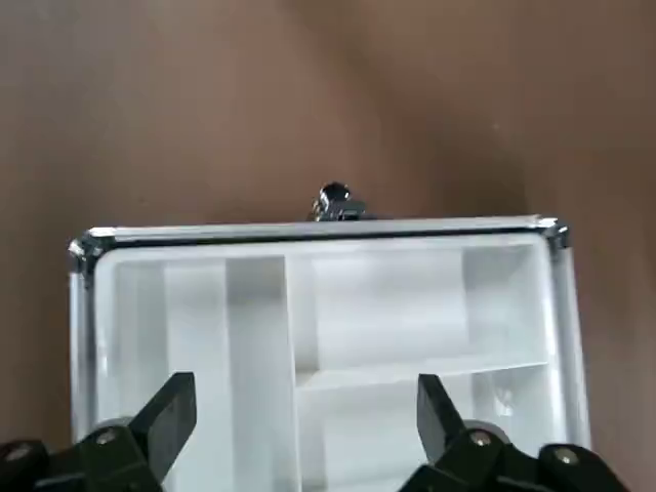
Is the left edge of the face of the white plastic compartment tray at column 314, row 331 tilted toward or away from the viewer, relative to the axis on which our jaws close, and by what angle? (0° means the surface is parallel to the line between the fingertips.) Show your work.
Normal (right, down, forward): [0.19, -0.08, -0.98]
Line between the fingertips: [1.00, 0.00, -0.02]
Result: 12 degrees toward.
